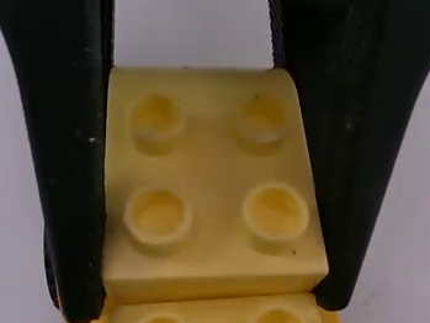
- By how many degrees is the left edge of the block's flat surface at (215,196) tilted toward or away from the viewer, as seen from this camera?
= toward by 5°
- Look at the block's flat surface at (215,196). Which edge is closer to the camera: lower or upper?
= lower
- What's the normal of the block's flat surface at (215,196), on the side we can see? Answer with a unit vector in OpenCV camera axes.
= x=0.08, y=-0.54, z=-0.84
